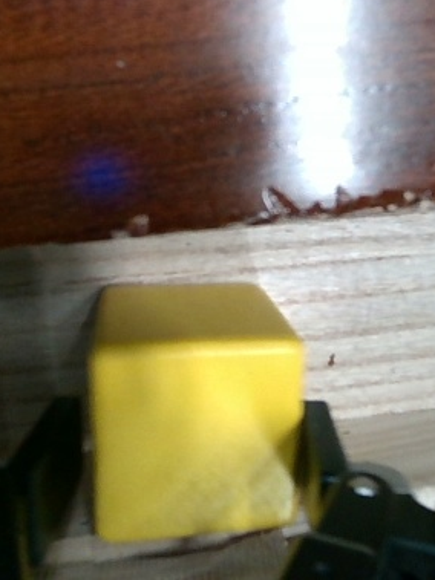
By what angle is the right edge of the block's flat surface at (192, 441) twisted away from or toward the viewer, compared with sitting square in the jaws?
11 degrees away from the viewer
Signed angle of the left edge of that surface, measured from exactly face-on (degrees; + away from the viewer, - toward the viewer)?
-9
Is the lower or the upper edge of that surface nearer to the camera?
The upper edge
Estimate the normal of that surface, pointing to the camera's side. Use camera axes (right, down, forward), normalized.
(0.17, 0.23, -0.96)
